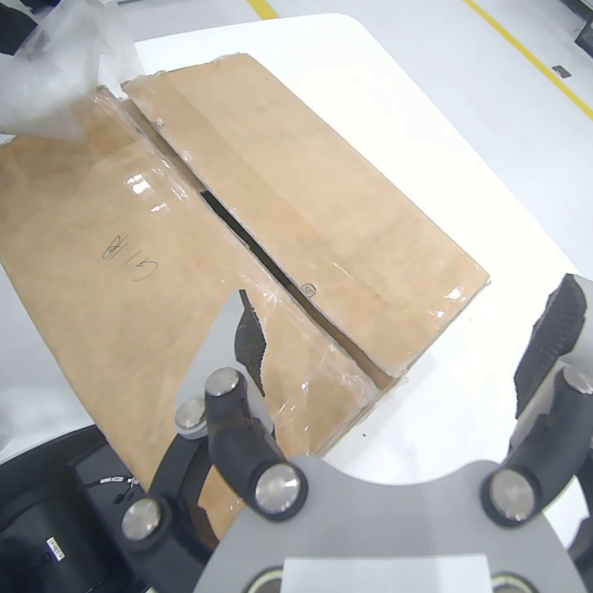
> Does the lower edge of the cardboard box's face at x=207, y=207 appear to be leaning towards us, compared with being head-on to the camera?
Yep.
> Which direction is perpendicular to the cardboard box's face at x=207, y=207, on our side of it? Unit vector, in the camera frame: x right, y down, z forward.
[-0.06, -0.38, -0.92]
